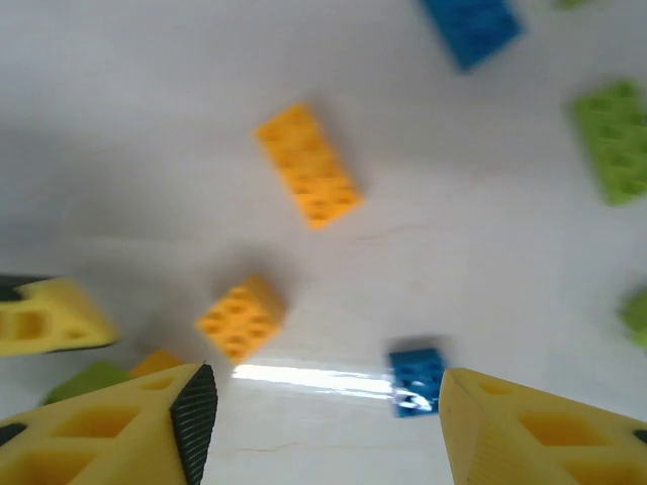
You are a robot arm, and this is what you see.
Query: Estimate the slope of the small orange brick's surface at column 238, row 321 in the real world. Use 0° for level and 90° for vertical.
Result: 2 degrees
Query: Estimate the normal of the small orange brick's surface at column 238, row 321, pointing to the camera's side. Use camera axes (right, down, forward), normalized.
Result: (-0.01, 0.07, -1.00)
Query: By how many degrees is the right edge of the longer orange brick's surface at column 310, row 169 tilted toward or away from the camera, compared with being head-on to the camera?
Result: 7 degrees toward
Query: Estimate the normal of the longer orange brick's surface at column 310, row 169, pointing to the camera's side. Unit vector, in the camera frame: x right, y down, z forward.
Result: (-0.10, 0.13, -0.99)
